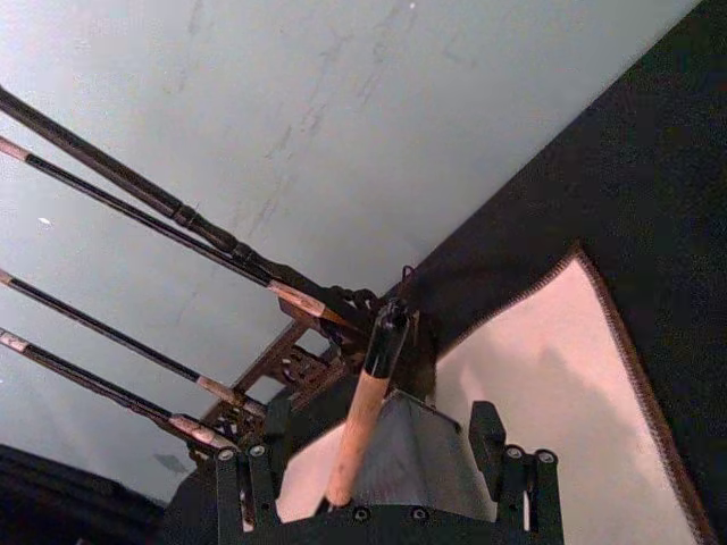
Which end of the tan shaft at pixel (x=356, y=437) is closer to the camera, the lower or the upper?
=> the upper end
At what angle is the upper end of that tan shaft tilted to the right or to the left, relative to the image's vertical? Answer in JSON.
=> {"direction": "right", "degrees": 18}
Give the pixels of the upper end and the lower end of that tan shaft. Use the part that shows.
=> (x=377, y=375) and (x=333, y=505)
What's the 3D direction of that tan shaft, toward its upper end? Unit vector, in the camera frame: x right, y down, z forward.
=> x=0.26, y=-0.90, z=-0.36
